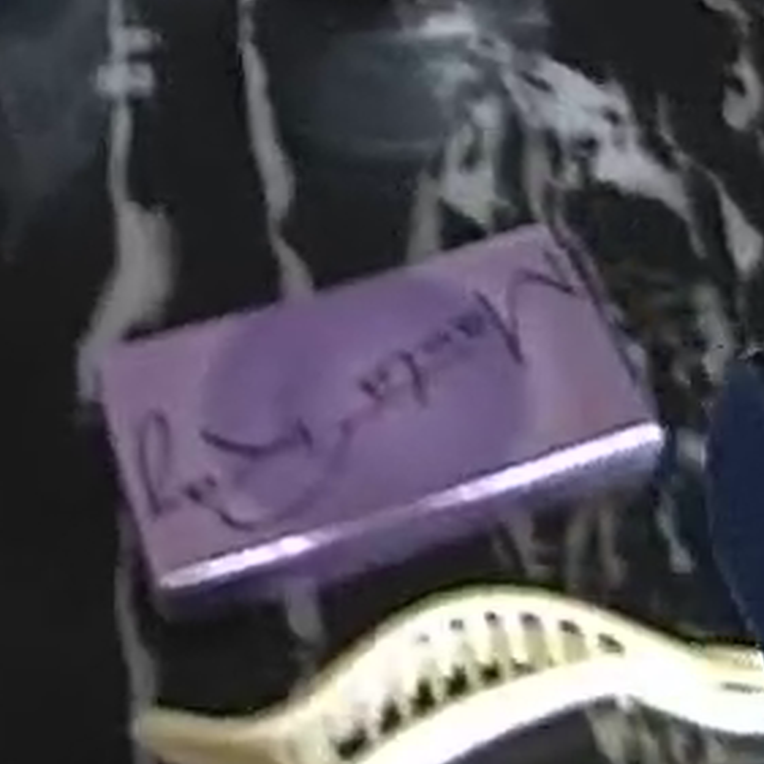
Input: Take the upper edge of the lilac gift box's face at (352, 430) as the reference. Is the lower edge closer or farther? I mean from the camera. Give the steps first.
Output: Normal (right, down, forward): [-0.02, -0.55, -0.84]
Result: closer
